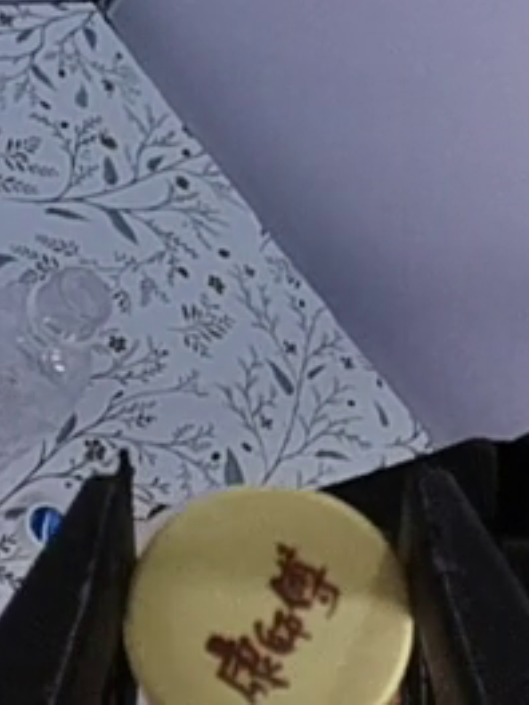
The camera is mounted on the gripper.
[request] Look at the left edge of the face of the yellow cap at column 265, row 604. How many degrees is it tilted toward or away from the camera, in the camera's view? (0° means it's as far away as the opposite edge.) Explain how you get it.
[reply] Normal (right, down, forward): [-0.01, -0.40, -0.92]
Result: away from the camera by 1°
